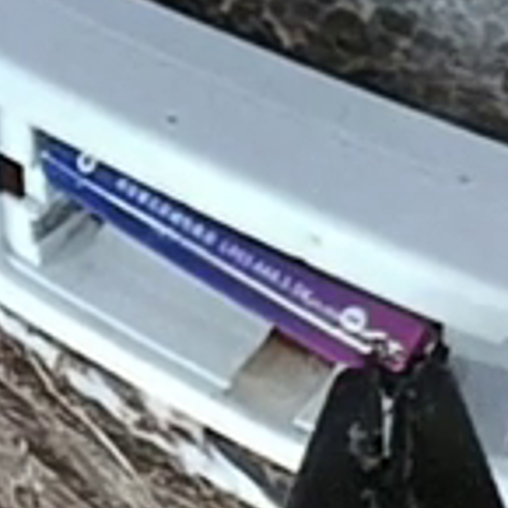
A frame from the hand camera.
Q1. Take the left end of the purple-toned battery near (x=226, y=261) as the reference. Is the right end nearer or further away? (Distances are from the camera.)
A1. nearer

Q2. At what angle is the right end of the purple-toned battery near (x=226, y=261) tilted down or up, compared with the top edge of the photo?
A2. 29° down

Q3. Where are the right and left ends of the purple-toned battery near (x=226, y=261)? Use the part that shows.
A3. (x=424, y=364) and (x=34, y=148)

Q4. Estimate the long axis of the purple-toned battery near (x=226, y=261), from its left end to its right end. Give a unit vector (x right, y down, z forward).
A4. [0.82, 0.45, -0.35]

